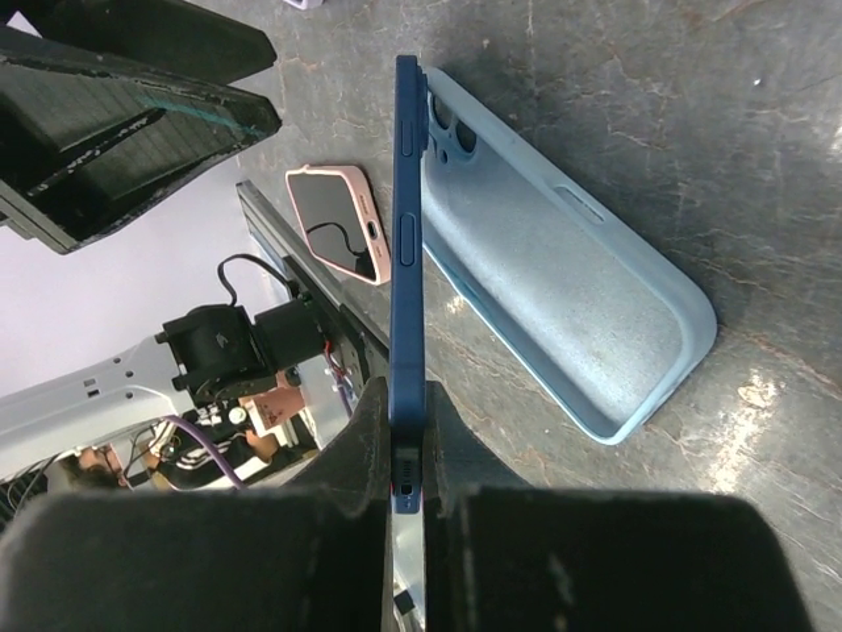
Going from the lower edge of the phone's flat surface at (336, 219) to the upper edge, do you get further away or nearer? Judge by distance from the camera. Nearer.
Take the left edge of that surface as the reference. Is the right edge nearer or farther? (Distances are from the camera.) Nearer.
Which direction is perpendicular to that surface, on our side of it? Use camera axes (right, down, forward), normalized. x=-0.85, y=0.39, z=-0.37
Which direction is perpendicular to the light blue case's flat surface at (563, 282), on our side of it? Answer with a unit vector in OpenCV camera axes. x=-0.84, y=0.38, z=-0.39
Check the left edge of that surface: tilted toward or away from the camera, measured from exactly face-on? Away.
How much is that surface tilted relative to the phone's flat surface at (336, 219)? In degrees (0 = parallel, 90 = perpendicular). 2 deg.
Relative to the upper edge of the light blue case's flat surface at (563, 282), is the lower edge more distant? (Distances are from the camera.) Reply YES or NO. YES
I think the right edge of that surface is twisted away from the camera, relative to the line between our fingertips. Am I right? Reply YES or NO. NO
